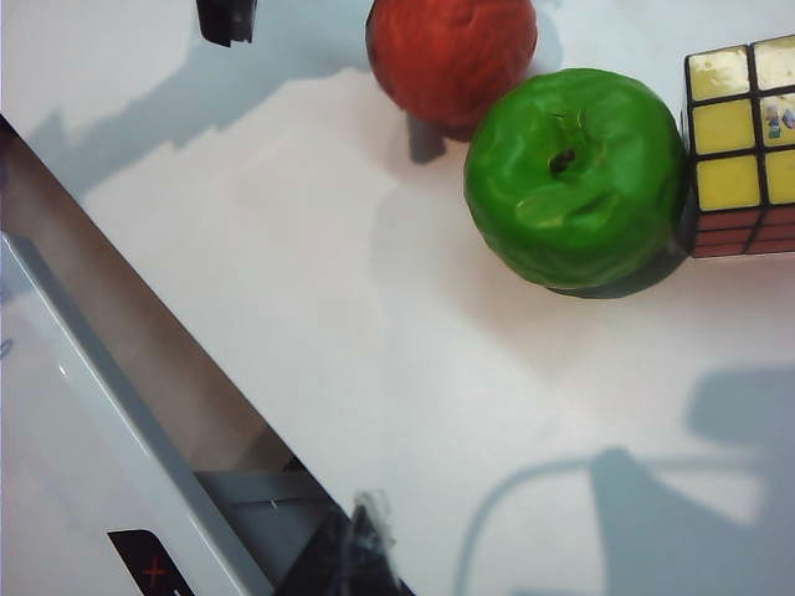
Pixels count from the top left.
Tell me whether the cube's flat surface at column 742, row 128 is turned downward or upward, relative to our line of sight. upward
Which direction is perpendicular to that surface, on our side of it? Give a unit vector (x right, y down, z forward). (-0.42, -0.17, -0.89)
